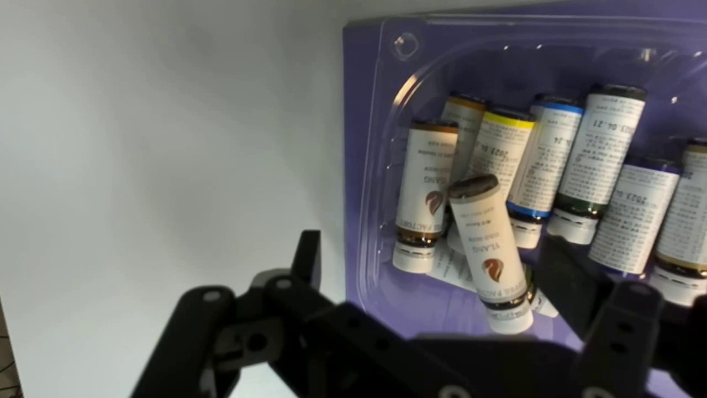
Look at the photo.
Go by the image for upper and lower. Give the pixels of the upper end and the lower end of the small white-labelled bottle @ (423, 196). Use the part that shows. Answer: (436, 119) and (409, 272)
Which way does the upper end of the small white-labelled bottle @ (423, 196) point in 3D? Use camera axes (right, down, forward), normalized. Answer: (0.13, -0.97, -0.23)
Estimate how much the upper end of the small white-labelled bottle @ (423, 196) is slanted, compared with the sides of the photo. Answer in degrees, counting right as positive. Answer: 10
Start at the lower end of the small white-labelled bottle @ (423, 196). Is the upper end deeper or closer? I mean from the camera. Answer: Closer
